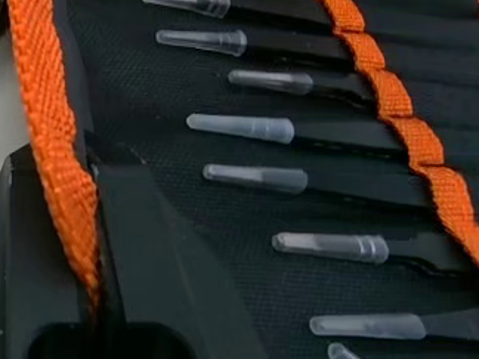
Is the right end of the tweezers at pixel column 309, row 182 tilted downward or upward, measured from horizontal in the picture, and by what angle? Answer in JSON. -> {"direction": "down", "degrees": 5}
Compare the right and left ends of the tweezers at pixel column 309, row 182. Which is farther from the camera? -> the right end
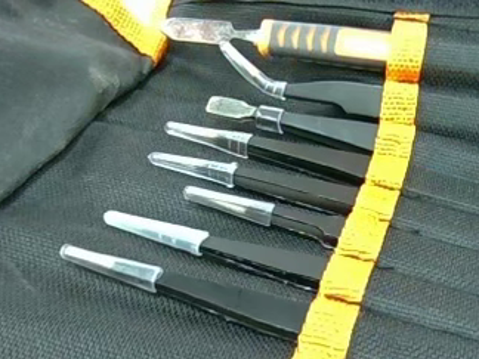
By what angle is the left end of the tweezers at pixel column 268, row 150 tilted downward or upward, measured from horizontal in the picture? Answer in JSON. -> {"direction": "up", "degrees": 12}
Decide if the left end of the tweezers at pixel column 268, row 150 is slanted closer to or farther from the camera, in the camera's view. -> farther
